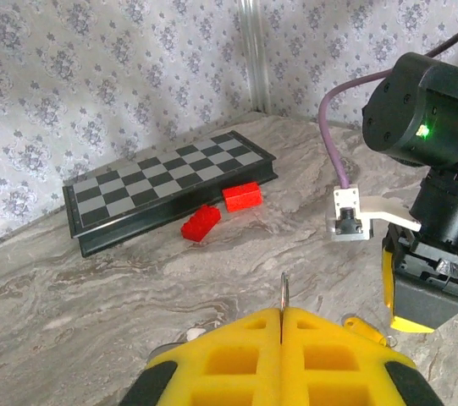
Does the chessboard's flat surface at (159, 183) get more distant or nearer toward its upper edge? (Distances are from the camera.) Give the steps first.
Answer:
Normal (right, down, forward): (-0.17, -0.81, -0.56)
Result: more distant
